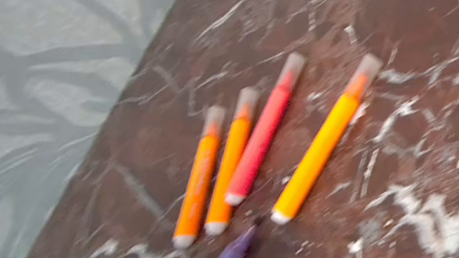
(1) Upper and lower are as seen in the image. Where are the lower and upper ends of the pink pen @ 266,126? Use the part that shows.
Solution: 231,205 and 298,54
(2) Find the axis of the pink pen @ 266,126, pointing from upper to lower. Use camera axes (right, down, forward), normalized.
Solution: (-0.39, 0.90, -0.18)
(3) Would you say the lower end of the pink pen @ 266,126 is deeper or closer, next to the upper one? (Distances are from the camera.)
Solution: Closer.
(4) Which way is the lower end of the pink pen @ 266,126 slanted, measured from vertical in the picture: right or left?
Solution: Left.
